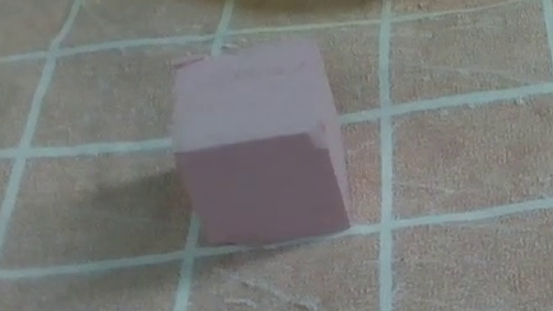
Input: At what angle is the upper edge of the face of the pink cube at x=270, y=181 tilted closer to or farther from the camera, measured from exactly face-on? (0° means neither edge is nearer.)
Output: 45° closer to the camera
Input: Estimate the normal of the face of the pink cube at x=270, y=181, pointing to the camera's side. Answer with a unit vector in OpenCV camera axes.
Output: [-0.02, 0.69, -0.72]
